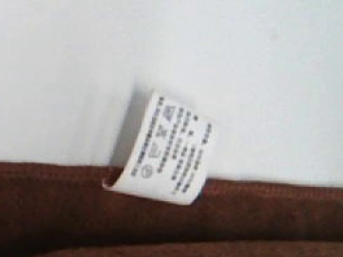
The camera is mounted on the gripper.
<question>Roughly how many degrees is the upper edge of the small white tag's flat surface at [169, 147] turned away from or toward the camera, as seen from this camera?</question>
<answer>6 degrees away</answer>
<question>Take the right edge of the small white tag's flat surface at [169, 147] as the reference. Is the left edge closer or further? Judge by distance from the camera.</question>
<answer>closer</answer>
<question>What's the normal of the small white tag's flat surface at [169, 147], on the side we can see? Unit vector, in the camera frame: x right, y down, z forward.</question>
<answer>[0.55, -0.11, -0.83]</answer>
